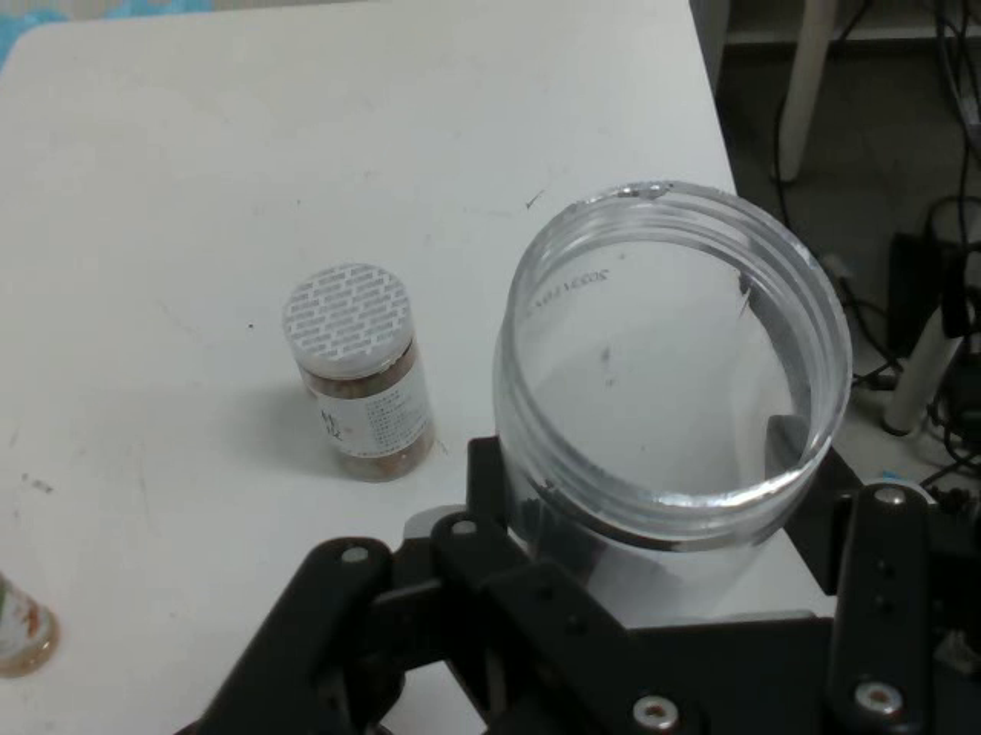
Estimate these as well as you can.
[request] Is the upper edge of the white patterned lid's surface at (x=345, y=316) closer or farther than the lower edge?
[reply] farther
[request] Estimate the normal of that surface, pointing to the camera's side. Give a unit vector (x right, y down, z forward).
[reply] x=-0.05, y=-0.57, z=-0.82
